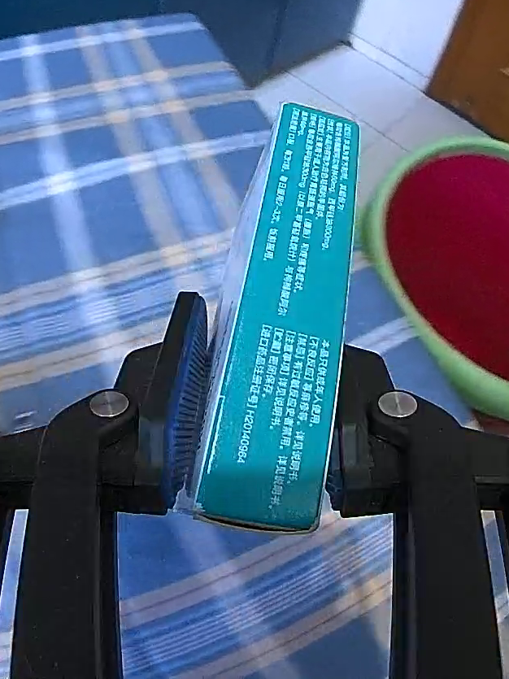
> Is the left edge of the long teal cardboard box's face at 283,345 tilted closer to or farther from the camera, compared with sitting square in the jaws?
Closer to the camera.
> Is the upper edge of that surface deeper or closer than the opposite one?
Deeper.
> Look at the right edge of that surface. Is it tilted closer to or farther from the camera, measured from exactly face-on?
Farther from the camera.
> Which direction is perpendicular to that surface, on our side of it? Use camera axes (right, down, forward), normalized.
[0.15, -0.36, -0.92]
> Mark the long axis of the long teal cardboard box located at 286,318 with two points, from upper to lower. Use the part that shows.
316,106 and 249,527
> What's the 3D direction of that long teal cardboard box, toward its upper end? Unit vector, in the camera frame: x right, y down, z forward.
[0.17, -0.91, 0.38]
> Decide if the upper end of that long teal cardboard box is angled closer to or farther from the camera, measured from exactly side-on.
Farther from the camera.
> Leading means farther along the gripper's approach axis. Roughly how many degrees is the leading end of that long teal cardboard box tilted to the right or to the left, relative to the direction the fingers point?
To the right by 12°.
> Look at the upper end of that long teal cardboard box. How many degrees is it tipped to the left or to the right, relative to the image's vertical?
To the right by 9°.
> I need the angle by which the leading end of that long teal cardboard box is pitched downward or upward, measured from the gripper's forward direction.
Upward by 33°.
